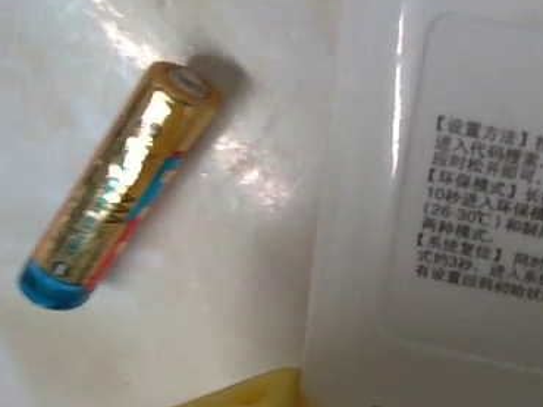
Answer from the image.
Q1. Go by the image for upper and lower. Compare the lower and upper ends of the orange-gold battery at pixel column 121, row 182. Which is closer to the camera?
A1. The upper end

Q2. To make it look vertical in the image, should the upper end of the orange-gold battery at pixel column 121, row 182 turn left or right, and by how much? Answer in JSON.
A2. {"turn": "left", "degrees": 33}

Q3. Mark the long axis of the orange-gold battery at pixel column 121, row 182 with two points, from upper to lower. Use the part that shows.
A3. column 193, row 71 and column 42, row 306

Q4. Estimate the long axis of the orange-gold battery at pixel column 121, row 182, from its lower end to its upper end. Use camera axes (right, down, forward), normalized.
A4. [0.51, -0.74, -0.43]

